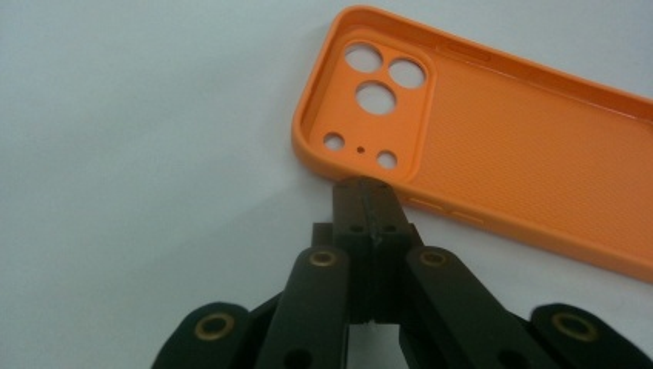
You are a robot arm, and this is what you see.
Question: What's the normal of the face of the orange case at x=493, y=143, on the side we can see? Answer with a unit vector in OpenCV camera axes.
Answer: [0.09, -0.39, -0.92]

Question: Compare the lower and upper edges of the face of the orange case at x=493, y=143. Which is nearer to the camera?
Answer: the lower edge

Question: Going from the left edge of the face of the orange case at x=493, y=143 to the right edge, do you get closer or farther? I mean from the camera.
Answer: farther

